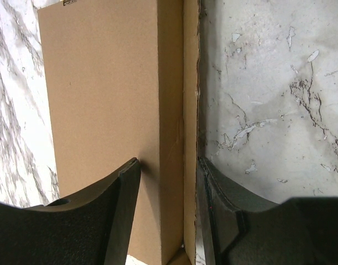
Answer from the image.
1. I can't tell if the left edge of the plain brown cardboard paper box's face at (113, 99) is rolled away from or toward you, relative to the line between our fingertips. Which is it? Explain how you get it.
Normal (right, down, forward): (-0.56, 0.17, -0.81)
Line between the fingertips: (1.00, -0.01, -0.04)
Result: Away.
